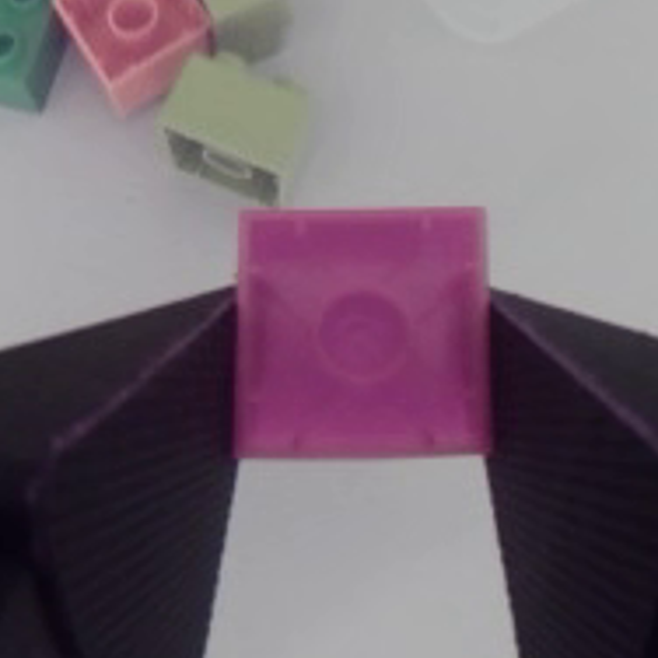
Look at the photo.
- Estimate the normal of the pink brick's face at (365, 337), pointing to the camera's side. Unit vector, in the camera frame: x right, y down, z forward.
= (-0.06, -0.05, -1.00)
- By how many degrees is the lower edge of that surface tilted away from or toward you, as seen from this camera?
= 2° toward
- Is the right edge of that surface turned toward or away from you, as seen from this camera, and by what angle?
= 1° toward
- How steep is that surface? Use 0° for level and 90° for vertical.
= 9°
